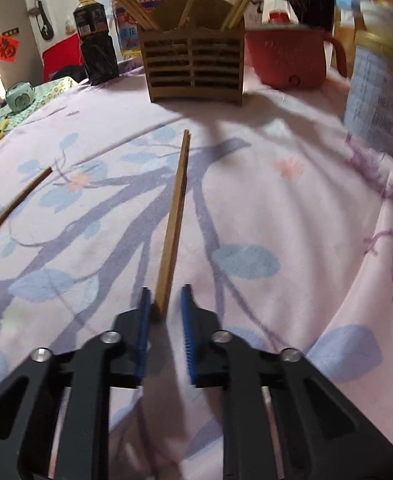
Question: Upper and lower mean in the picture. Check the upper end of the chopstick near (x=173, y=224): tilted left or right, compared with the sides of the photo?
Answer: right

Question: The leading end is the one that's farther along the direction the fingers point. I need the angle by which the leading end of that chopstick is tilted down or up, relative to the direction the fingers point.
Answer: 40° up

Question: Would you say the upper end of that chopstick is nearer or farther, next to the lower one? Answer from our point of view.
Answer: farther

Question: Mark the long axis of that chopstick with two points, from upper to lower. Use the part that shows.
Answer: (x=188, y=129) and (x=159, y=319)

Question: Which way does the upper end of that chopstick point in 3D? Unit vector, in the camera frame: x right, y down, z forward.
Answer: (0.06, -0.82, 0.57)

